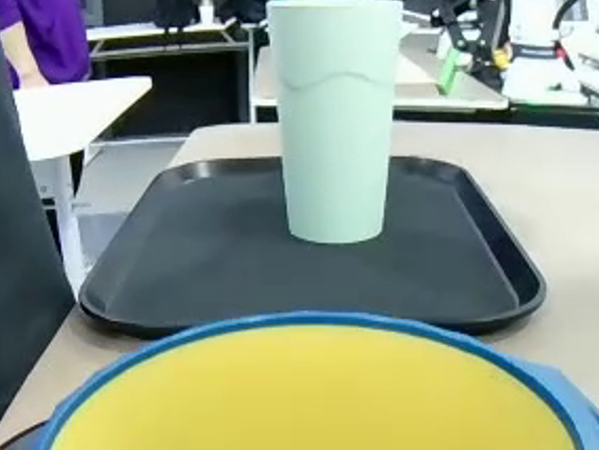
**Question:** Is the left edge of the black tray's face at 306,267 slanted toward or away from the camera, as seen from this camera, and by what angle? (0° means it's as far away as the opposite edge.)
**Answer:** 2 degrees away from the camera

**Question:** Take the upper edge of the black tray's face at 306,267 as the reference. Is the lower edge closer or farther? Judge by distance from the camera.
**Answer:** closer

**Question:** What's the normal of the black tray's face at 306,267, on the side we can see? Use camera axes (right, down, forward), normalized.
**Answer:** [-0.01, -0.95, -0.32]

